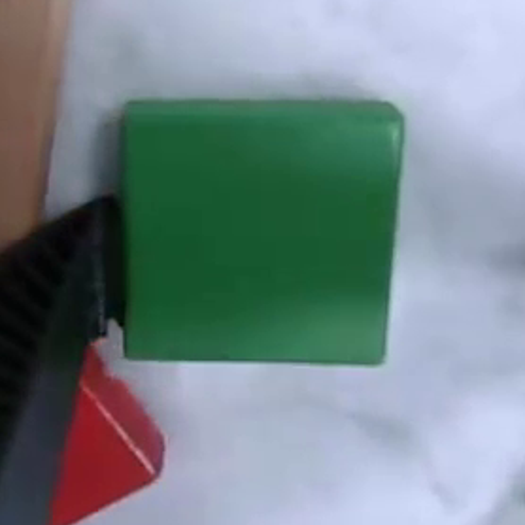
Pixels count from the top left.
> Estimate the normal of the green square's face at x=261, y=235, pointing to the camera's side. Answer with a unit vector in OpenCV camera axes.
(0.01, 0.44, -0.90)
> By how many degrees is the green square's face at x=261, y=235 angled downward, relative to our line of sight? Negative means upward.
24
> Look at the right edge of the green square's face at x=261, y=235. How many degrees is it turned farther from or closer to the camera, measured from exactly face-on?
1 deg farther from the camera
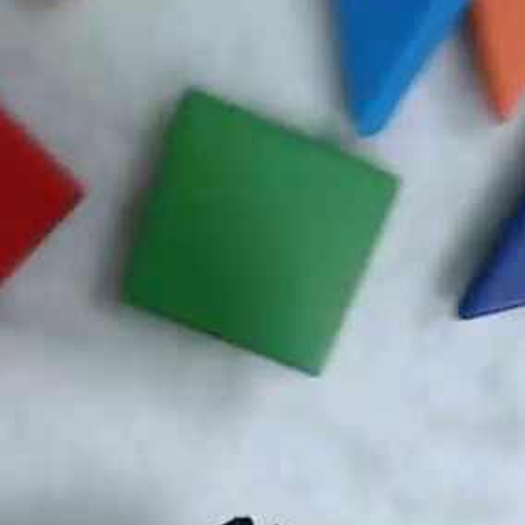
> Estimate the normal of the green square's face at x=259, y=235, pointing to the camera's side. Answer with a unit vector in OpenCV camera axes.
(-0.01, 0.20, -0.98)
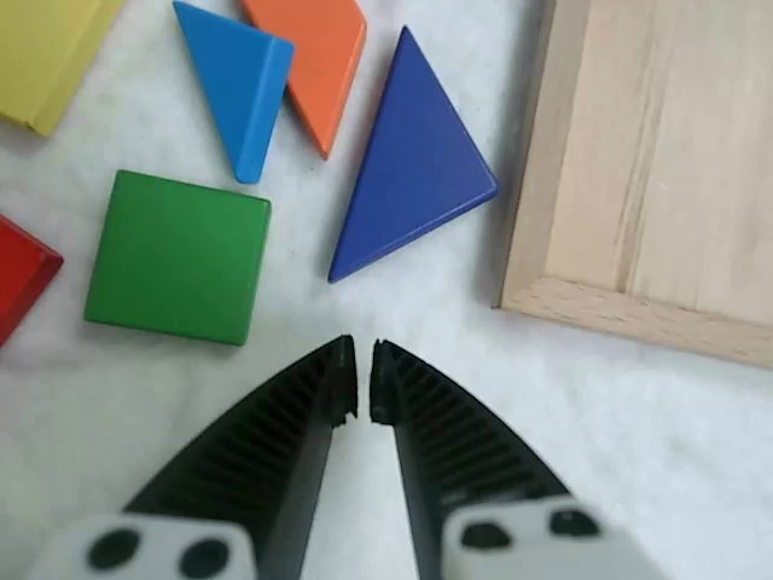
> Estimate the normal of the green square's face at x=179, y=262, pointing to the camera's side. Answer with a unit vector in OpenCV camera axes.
(0.10, -0.05, -0.99)
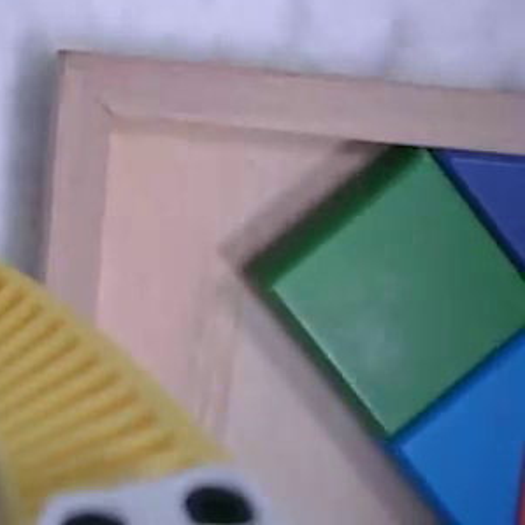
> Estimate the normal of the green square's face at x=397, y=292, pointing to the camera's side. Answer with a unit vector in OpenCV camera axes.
(0.40, 0.27, -0.87)
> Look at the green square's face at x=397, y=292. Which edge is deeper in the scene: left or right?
the right edge
